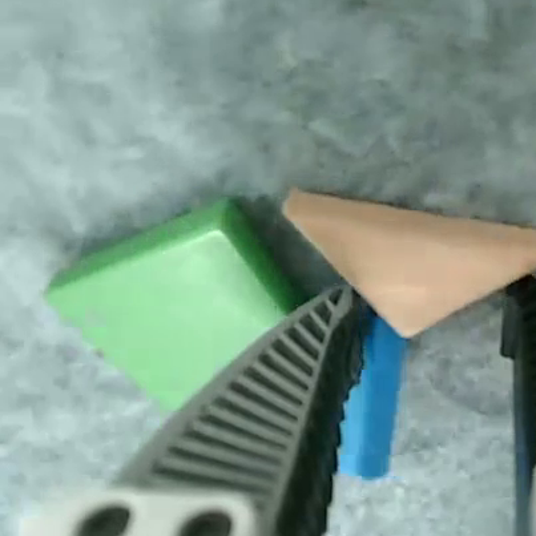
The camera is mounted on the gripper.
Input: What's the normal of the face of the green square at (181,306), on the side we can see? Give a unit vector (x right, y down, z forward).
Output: [-0.12, 0.66, -0.75]
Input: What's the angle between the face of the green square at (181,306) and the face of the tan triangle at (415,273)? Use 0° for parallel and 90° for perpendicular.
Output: 6°
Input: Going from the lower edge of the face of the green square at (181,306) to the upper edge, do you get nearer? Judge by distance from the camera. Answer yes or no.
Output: Yes
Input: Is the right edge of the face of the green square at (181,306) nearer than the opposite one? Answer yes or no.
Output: Yes
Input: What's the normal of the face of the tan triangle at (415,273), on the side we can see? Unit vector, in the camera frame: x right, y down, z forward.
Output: [-0.14, 0.57, -0.81]
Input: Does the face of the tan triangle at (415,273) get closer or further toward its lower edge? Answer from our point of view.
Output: Further
